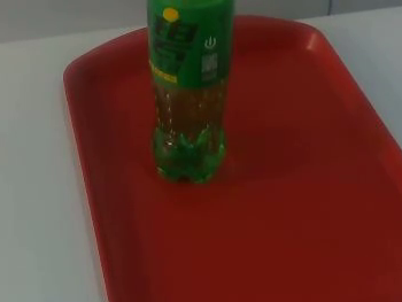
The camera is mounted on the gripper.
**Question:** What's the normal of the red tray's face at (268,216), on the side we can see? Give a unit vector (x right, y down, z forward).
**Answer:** x=0.02, y=-0.77, z=-0.63

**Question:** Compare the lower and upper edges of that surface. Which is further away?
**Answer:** Upper.

